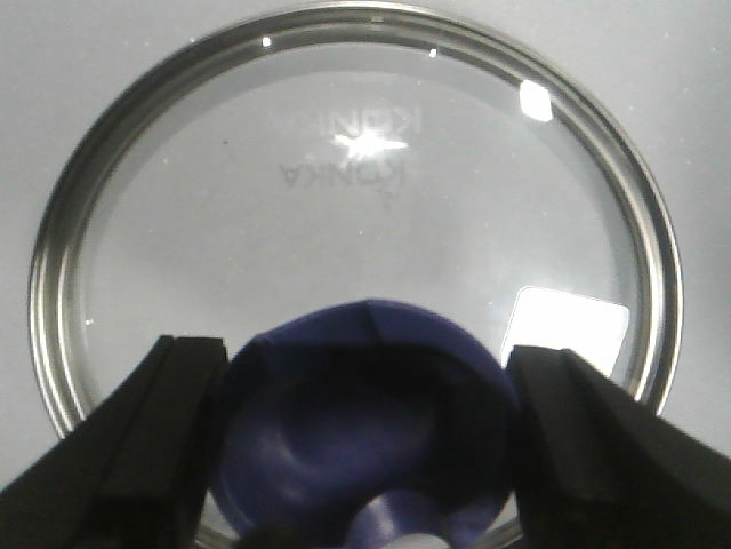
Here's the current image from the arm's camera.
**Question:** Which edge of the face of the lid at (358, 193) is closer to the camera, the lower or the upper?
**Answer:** the upper edge

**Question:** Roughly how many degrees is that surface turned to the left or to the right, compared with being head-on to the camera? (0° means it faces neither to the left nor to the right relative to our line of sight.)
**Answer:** 0 degrees

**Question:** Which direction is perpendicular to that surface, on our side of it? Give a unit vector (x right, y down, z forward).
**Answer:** x=0.01, y=0.29, z=-0.96

